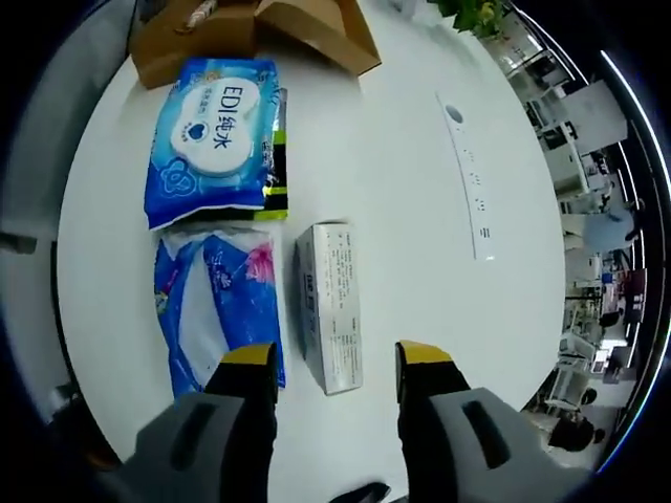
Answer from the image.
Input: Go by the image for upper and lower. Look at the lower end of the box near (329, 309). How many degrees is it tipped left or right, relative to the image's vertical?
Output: 3 deg right.
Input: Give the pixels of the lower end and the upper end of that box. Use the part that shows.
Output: (334, 394) and (325, 223)
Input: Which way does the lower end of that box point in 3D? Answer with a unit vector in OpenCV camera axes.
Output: x=0.05, y=1.00, z=-0.09
